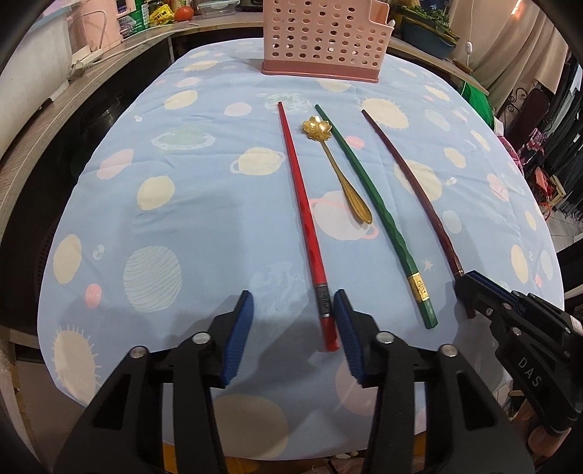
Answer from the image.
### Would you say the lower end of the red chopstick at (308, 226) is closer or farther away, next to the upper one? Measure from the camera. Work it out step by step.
Ends: lower (333, 351); upper (279, 101)
Axis, upper to lower (right, down, forward): (0.15, 0.89, -0.43)
Result: Closer.

